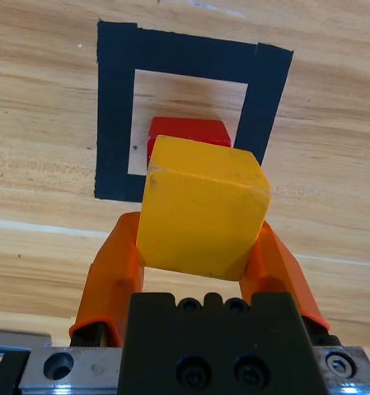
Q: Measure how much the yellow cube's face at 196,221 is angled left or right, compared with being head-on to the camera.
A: 3° right.
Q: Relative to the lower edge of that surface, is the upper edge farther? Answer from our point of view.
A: No.
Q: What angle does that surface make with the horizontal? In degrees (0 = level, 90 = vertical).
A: 1°.
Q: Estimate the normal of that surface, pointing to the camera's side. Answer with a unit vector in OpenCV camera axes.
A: x=0.02, y=0.45, z=-0.90
